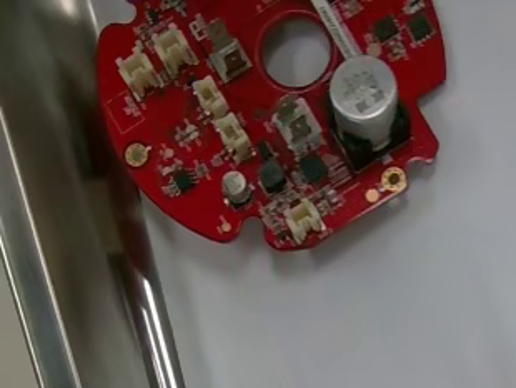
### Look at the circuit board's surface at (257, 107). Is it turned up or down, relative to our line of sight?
up

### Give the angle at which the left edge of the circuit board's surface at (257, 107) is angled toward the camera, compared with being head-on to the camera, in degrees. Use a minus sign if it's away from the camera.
-14

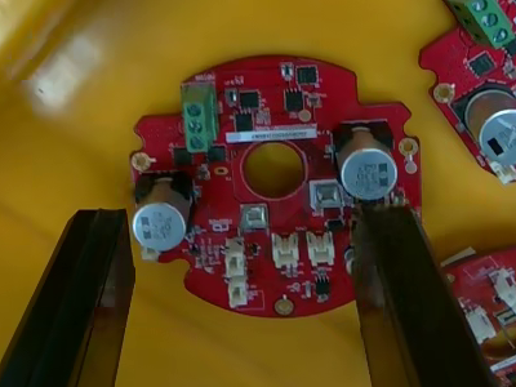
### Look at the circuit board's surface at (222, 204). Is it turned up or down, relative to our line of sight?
down

